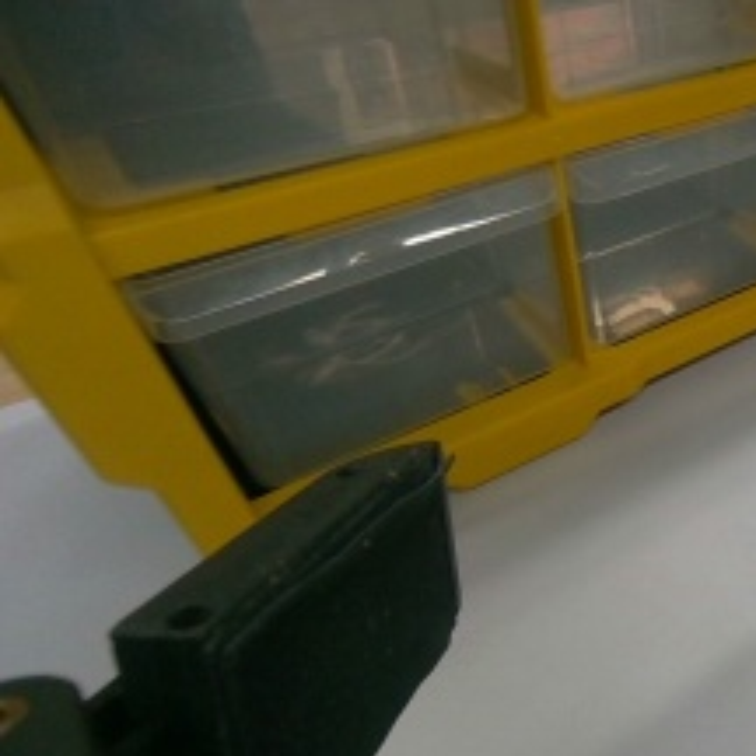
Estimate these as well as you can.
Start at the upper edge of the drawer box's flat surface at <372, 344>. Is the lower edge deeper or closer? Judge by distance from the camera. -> deeper
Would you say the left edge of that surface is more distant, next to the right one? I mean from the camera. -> no
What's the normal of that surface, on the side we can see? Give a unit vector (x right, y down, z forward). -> [0.34, 0.50, -0.80]
